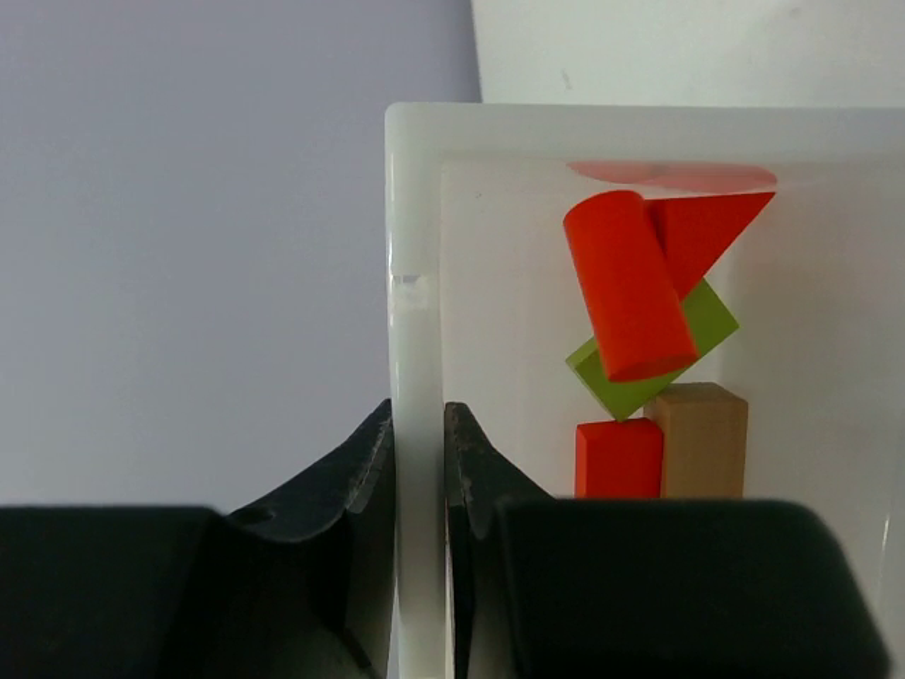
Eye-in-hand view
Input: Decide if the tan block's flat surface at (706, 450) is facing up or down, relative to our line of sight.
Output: Down.
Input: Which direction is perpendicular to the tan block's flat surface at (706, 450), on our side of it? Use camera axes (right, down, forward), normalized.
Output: [0.07, 0.08, -0.99]
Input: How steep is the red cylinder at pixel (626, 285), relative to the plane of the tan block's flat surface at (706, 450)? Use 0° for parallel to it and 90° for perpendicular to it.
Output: 20 degrees.
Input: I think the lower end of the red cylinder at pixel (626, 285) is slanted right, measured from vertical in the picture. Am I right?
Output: Yes.
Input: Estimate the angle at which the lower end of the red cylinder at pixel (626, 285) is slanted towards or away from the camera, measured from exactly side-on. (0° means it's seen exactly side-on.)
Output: Towards the camera by 16 degrees.
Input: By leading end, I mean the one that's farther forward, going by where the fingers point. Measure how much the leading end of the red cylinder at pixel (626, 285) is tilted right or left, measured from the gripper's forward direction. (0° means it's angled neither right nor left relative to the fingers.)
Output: Left by 13 degrees.
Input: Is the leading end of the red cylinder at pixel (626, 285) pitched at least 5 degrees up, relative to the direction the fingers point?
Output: Yes.
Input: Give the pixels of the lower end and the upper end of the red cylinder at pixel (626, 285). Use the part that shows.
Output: (653, 376) and (599, 194)
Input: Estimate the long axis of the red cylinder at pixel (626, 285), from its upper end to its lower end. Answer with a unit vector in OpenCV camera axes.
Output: [0.20, 0.95, -0.26]
